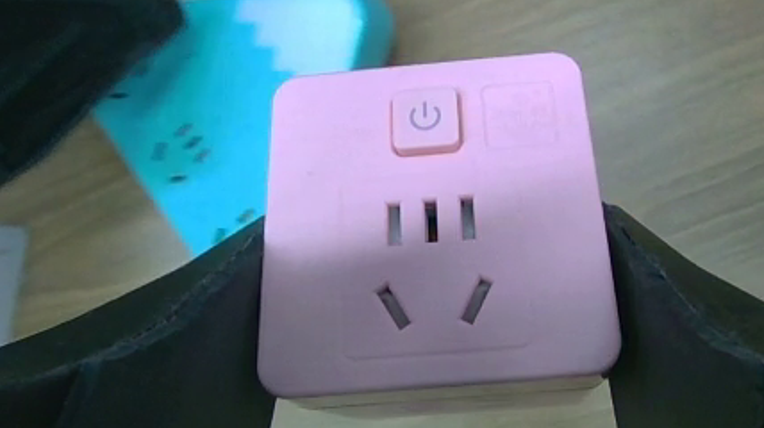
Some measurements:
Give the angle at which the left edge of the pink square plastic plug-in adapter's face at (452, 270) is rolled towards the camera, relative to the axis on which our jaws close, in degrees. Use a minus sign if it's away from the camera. -1
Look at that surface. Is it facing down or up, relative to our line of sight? Up.
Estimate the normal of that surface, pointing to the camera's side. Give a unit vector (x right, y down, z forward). x=-0.16, y=-0.22, z=-0.96
